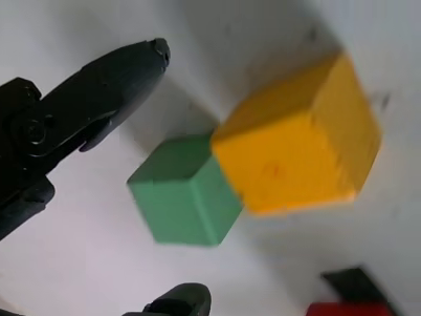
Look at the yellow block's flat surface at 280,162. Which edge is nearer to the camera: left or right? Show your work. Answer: Normal (right, down, forward): [-0.42, 0.52, -0.74]
Result: Right
